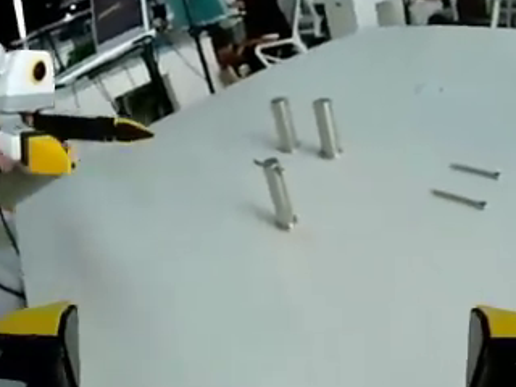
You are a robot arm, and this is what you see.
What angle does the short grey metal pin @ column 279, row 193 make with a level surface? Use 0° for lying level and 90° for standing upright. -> 89 deg.
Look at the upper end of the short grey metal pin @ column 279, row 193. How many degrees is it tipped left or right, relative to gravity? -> 0 deg.
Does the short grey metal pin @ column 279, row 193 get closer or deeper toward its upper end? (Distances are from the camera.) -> Closer.
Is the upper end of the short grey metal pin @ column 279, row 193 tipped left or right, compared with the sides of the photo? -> Left.
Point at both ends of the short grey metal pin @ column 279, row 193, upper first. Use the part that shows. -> column 269, row 156 and column 288, row 229
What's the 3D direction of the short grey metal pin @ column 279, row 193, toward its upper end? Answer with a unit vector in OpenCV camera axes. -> x=-0.25, y=-0.81, z=-0.53
